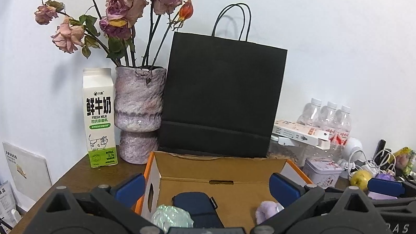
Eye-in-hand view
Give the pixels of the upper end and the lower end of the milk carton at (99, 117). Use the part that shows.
(97, 68) and (105, 166)
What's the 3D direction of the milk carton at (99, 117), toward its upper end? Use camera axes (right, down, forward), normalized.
(0.08, -0.96, -0.26)
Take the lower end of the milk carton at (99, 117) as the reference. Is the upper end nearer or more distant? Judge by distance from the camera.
Nearer.
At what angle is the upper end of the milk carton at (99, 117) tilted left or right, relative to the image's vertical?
4 degrees left.
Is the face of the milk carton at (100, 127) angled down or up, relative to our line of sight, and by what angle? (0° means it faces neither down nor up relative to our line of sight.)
19 degrees down.
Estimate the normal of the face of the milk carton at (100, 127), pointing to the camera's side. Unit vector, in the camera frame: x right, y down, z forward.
(0.59, 0.28, -0.76)
